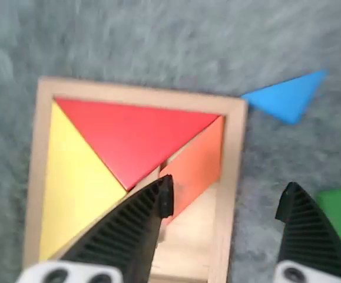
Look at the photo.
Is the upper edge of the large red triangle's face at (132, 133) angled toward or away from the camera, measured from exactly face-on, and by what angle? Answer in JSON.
{"direction": "away", "degrees": 3}
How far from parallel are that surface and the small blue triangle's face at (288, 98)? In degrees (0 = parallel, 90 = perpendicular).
3°
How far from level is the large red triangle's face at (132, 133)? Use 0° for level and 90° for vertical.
3°
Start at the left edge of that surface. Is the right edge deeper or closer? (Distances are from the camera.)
Closer
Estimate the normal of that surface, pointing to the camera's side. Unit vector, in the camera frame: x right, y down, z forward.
(-0.11, -0.02, -0.99)
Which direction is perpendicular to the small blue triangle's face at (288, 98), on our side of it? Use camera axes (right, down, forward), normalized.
(-0.13, 0.03, -0.99)
